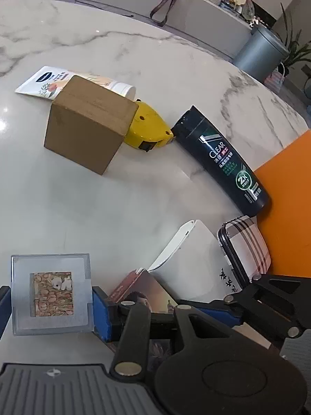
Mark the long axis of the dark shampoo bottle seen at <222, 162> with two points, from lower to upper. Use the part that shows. <260, 211> and <179, 118>
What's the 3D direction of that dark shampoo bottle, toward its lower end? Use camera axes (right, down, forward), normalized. (0.69, 0.71, 0.10)
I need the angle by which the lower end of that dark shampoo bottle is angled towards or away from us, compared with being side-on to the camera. away from us by 10 deg
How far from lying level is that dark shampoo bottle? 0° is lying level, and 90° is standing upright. 0 deg
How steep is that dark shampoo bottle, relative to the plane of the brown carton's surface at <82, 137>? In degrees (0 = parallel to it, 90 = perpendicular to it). 20 deg
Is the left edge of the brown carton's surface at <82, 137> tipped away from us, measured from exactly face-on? yes
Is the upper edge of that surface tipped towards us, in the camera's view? yes
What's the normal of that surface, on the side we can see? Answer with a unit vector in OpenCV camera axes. (-0.25, 0.80, -0.54)
